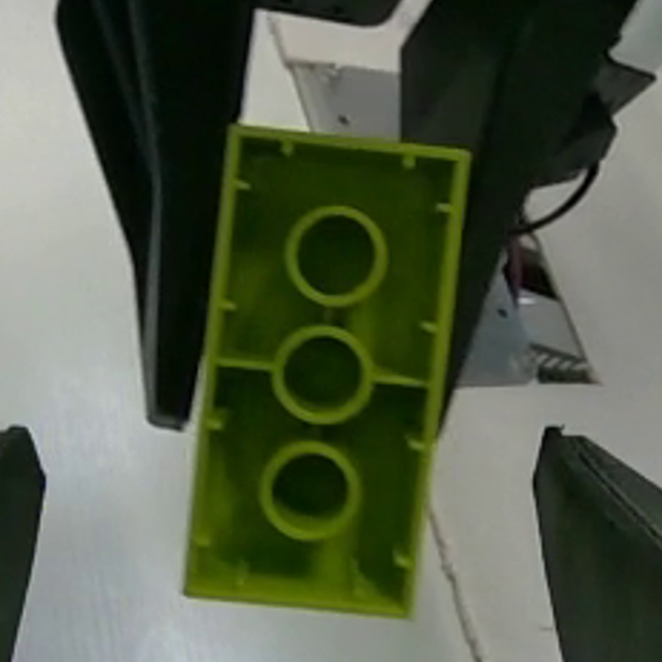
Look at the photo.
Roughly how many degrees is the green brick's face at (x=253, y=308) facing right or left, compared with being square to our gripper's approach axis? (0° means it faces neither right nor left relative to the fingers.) 0°
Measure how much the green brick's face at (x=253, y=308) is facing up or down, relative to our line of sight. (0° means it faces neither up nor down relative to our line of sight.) Down by 8°
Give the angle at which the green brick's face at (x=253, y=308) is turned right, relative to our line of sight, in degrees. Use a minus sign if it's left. -4
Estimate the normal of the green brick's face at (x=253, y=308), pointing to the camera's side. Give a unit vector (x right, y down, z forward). x=0.00, y=0.16, z=-0.99
